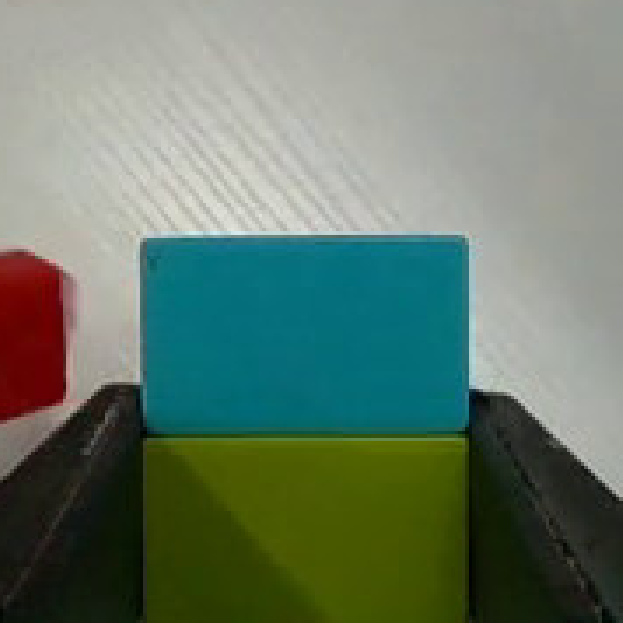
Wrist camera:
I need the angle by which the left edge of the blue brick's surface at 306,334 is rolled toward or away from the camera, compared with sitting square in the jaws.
2° away from the camera

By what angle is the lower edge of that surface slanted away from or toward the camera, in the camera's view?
2° away from the camera

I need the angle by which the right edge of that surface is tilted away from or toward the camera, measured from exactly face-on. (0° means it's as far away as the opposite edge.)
3° toward the camera

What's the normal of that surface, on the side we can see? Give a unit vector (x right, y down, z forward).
x=-0.05, y=0.02, z=-1.00

